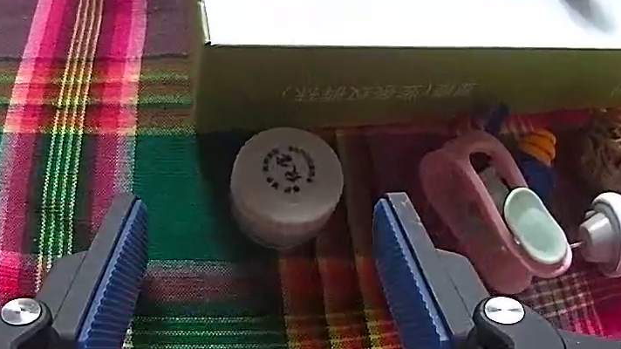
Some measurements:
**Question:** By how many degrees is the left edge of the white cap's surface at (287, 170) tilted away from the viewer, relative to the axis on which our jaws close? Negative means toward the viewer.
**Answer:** -6

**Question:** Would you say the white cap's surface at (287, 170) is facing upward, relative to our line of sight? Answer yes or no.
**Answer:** Yes.

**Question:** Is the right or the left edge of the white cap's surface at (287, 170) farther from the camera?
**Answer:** Right.

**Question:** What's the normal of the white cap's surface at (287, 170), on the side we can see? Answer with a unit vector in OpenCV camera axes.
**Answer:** x=0.19, y=-0.48, z=-0.86

